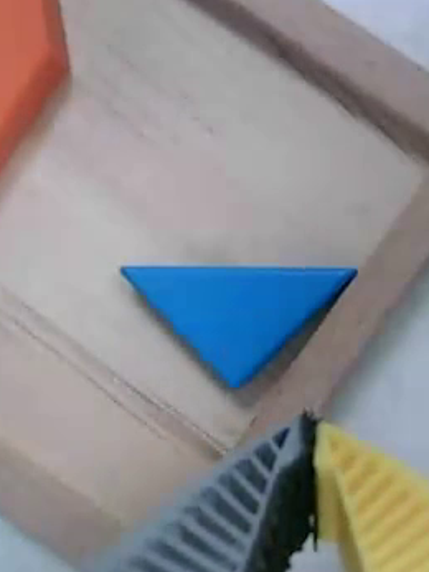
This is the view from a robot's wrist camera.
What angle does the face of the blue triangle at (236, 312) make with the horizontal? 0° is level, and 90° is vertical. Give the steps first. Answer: Normal (right, down, forward): [-0.27, -0.03, -0.96]
Up: [-0.26, -0.02, -0.97]
Result: 1 degree.
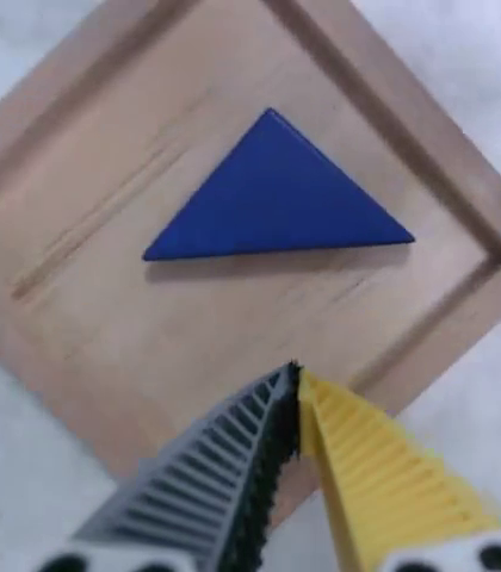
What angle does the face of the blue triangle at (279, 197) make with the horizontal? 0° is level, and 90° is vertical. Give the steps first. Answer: Normal (right, down, forward): [-0.13, 0.03, -0.99]
Up: [-0.13, 0.06, -0.99]
Result: 2 degrees.
